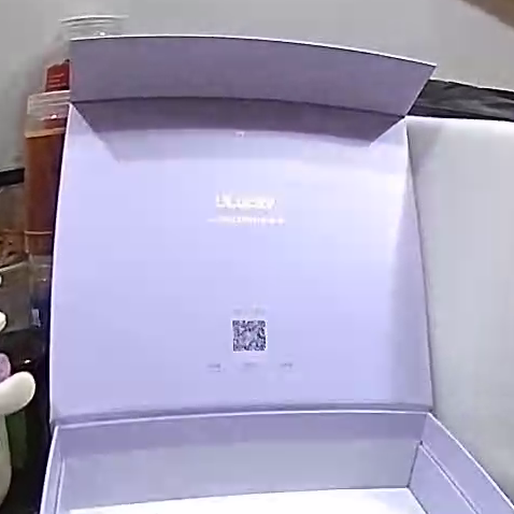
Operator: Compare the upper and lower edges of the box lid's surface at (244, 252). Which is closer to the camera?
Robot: the lower edge
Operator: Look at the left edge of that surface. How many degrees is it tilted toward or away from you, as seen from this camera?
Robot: 11 deg toward me
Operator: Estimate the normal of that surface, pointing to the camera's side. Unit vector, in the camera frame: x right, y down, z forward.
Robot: [0.18, -0.42, -0.89]
